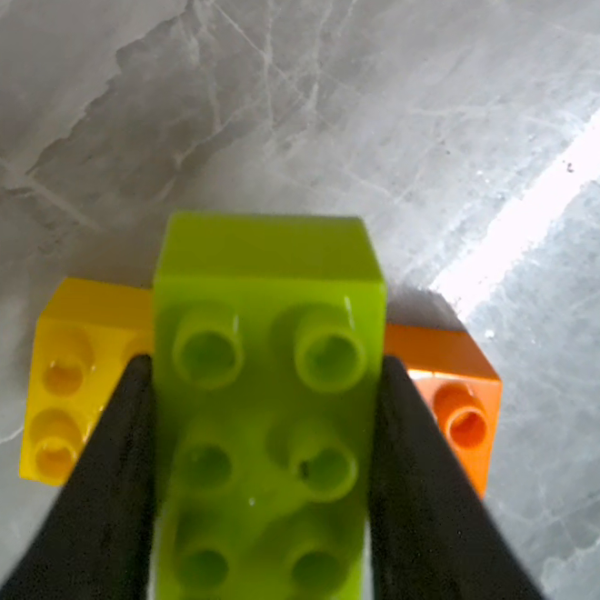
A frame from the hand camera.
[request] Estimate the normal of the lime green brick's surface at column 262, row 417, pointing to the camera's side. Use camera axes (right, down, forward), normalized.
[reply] x=0.05, y=0.42, z=-0.91
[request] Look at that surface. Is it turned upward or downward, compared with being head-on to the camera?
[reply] downward
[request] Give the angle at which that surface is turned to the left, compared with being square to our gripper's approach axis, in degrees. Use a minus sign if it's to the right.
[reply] 0
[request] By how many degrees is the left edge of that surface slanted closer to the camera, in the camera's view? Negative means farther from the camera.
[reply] 0
